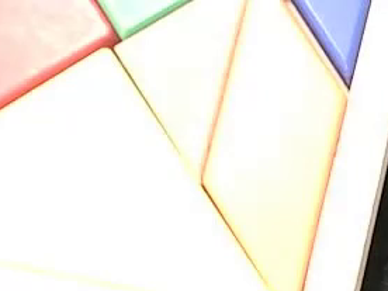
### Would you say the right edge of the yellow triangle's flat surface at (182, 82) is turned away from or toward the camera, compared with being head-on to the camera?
toward

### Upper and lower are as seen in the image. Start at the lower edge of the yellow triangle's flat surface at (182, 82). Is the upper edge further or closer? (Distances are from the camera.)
further

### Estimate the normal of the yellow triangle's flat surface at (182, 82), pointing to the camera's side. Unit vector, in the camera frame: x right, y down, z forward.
[-0.32, -0.39, -0.86]

